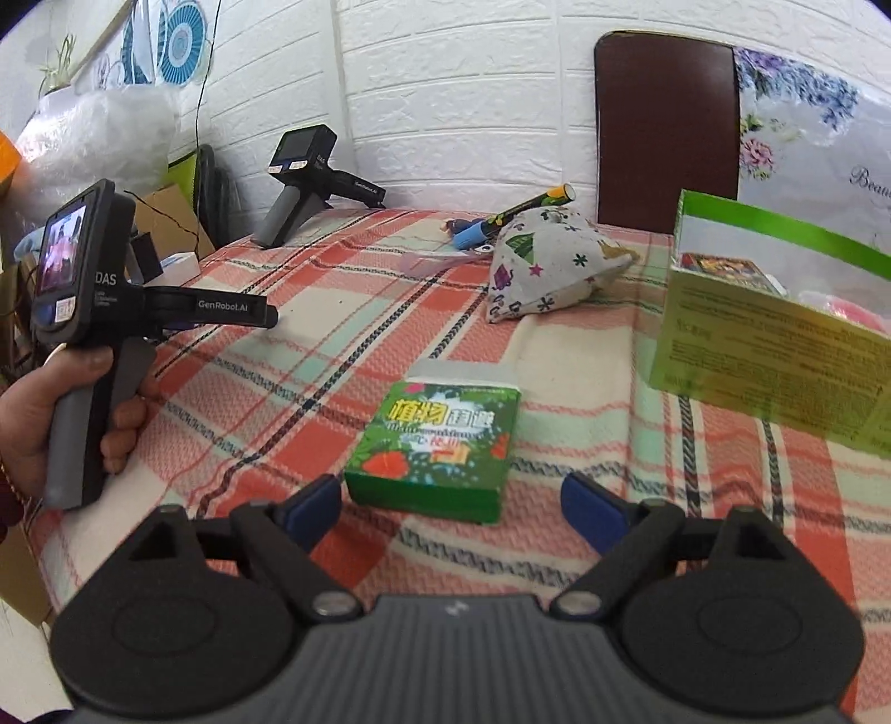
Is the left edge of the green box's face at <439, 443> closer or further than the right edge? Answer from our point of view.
further
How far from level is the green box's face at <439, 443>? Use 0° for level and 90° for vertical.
2 degrees
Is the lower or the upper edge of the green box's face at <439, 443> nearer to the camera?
lower
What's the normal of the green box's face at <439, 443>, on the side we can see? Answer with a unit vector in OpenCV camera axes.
(-0.10, -0.83, -0.54)
